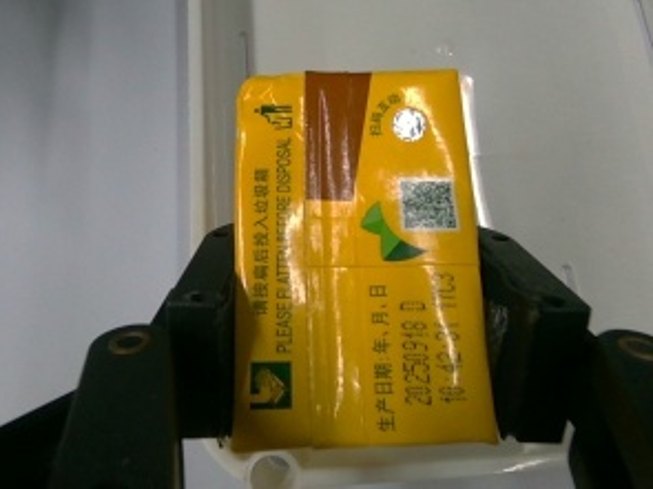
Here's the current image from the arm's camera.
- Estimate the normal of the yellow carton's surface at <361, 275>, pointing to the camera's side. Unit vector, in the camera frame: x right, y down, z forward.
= [-0.02, -0.13, -0.99]
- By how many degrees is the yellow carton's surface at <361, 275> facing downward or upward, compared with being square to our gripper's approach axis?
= 28 deg up.
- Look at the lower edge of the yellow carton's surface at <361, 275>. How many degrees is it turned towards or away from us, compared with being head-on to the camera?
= 4 deg towards.
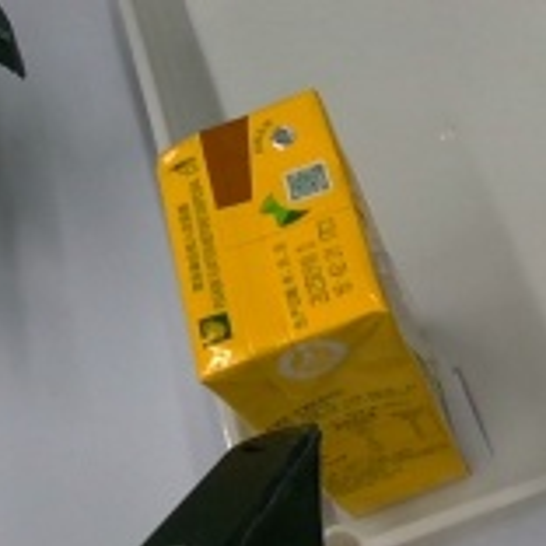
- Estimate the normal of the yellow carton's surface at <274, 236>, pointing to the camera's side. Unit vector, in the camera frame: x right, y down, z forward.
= [-0.36, -0.54, -0.76]
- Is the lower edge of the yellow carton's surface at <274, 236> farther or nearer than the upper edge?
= Nearer.
